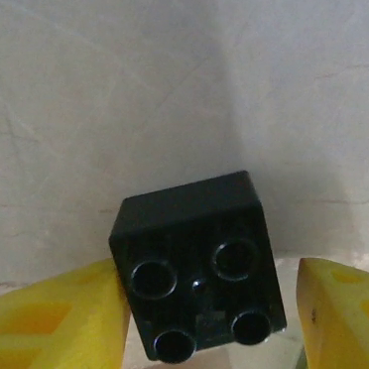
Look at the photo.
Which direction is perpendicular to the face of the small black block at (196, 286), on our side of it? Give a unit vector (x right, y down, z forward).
x=-0.01, y=0.31, z=-0.95

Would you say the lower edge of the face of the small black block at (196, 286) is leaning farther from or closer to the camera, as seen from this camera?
farther

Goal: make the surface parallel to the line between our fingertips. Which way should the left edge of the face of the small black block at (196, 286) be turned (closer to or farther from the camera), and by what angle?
turn it 3° farther from the camera

